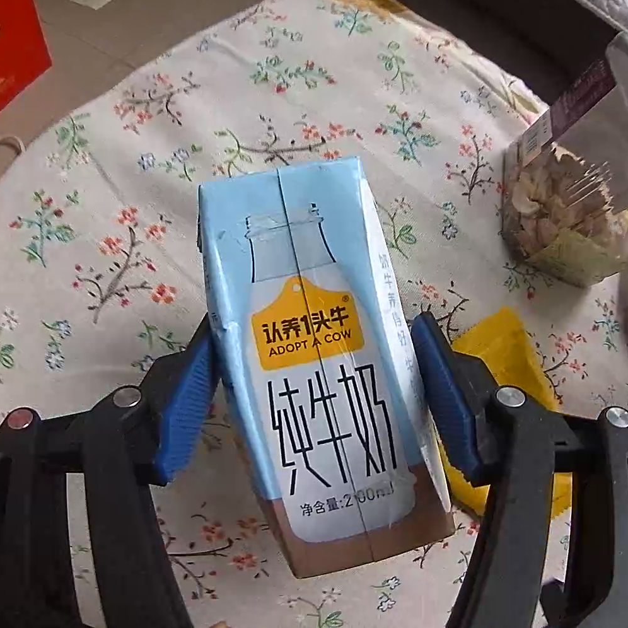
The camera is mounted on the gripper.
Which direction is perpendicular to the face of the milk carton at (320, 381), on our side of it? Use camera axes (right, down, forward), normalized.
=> [0.03, -0.13, -0.99]
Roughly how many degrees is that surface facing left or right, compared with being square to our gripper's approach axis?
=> Right by 2 degrees
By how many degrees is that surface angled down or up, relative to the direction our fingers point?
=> Up by 36 degrees
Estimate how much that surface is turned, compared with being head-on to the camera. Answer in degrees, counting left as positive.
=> -3
